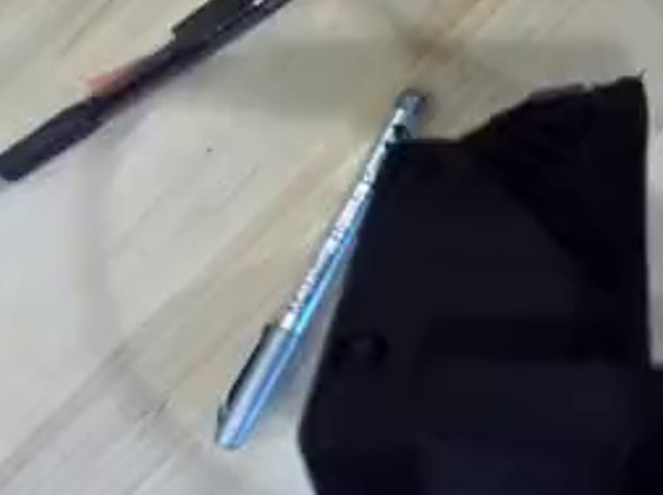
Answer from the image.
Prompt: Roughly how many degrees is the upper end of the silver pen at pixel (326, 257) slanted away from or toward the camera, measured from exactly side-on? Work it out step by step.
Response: Ends: upper (416, 90); lower (224, 447)
Axis, lower to upper (right, down, forward): [0.44, -0.89, -0.09]
Result: Toward the camera by 6 deg.

